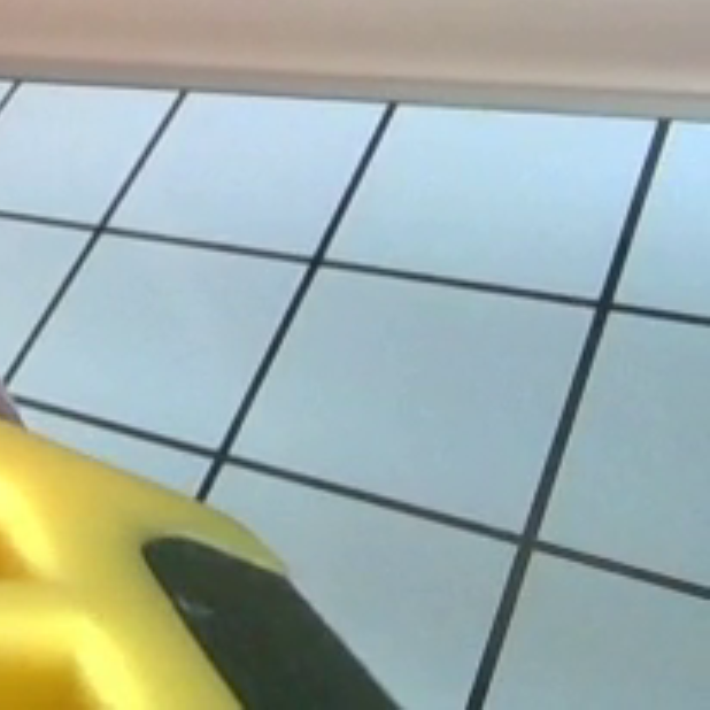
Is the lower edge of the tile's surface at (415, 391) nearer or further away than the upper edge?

Nearer.

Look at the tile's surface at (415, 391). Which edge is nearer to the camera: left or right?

The right edge.

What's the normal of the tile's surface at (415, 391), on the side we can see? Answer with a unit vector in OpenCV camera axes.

[-0.23, -0.65, -0.72]

